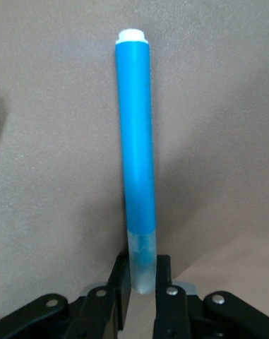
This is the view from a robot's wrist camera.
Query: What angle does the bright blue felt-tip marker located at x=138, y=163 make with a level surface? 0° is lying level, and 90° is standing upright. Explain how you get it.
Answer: Ends: upper x=131, y=29; lower x=145, y=293
Axis, lower to upper (right, down, forward): (-0.06, -0.97, -0.25)
Up: (0.01, 0.22, -0.98)
Result: 2°.
